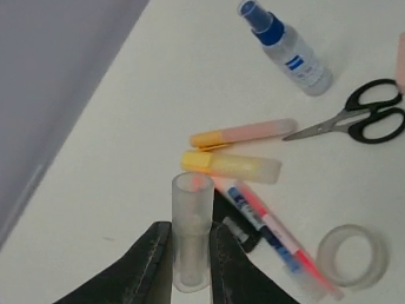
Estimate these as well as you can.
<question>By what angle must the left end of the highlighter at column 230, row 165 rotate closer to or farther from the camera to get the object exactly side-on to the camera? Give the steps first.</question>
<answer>Ends: left column 181, row 158; right column 279, row 173
Axis, right to left (right, down, forward): [-0.81, -0.11, 0.57]
Result: turn it 32° closer to the camera</answer>
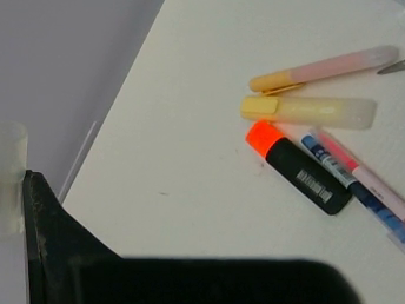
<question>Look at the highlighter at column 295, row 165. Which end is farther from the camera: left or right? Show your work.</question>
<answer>Ends: right column 344, row 207; left column 251, row 127
Axis, left to right (right, down, forward): [0.50, 0.57, -0.65]
Result: left</answer>
